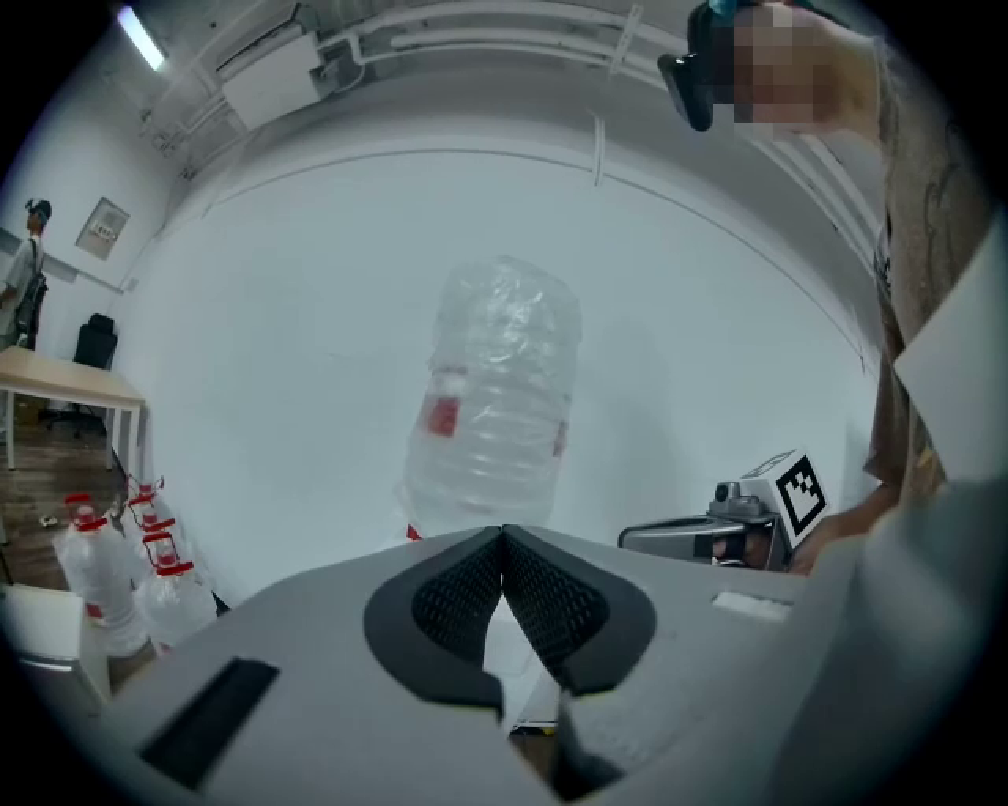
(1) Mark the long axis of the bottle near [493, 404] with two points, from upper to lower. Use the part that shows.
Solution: [522, 260] and [466, 549]
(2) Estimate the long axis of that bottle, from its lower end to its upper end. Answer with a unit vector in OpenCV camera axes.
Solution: (0.19, -0.98, 0.03)
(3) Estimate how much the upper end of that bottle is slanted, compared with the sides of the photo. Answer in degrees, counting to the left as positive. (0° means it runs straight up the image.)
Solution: -11
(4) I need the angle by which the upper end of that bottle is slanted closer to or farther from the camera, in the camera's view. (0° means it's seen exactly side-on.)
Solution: Farther by 1°
